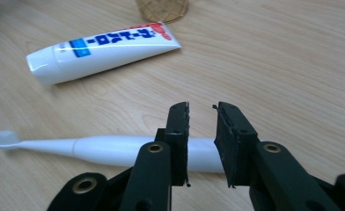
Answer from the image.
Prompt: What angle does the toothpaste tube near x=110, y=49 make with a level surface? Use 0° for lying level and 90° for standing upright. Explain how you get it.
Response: Ends: right x=176, y=31; left x=31, y=71
Axis, left to right (right, down, forward): [0.91, -0.35, 0.20]
Up: [-0.15, -0.54, -0.83]
Result: 7 degrees

